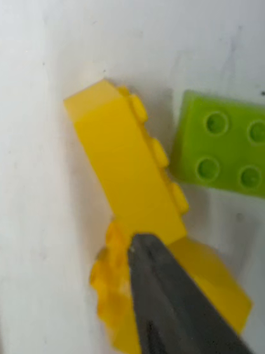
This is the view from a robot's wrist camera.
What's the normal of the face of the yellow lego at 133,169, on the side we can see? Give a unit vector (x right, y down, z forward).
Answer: [0.10, 0.39, -0.92]
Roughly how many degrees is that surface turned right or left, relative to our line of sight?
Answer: 6° right.
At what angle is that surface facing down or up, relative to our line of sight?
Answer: 22° down.
